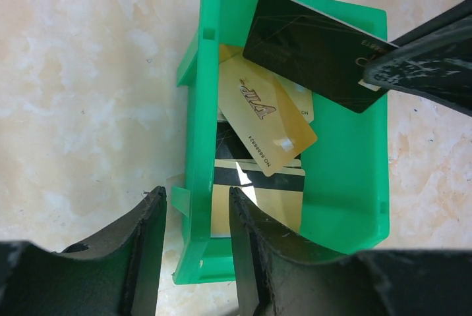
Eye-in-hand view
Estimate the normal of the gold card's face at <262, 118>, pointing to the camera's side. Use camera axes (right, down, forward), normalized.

[0.31, -0.15, -0.94]

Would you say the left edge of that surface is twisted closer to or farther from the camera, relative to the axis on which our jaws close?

Closer

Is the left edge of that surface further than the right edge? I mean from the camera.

No

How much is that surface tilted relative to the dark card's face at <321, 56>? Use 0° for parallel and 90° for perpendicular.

86 deg

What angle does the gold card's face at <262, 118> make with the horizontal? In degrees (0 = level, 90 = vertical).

6 deg

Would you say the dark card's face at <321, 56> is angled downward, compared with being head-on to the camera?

Yes

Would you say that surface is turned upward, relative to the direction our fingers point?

No

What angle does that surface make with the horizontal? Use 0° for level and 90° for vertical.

84 deg

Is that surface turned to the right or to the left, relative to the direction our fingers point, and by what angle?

Left by 30 deg

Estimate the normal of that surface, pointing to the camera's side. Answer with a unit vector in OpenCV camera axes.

[-0.44, 0.83, -0.34]

